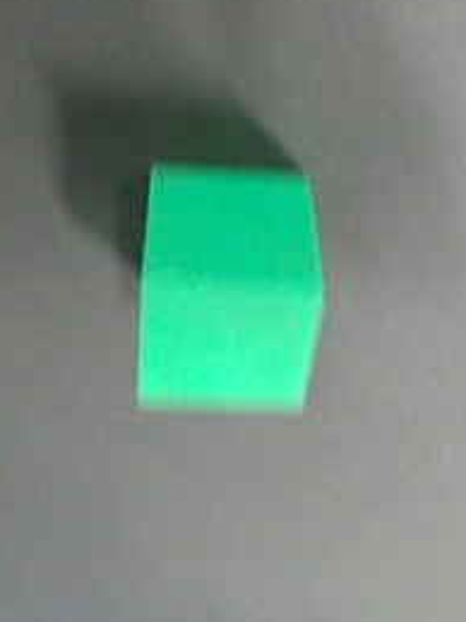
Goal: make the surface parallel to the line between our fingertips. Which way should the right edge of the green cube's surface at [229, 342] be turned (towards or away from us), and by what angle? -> Turn it 2° towards us
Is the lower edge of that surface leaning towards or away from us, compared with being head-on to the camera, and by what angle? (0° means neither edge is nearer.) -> 43° away
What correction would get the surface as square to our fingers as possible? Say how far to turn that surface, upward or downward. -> Turn it 25° up
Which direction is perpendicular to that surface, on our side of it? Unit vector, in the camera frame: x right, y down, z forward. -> [-0.01, 0.66, -0.75]
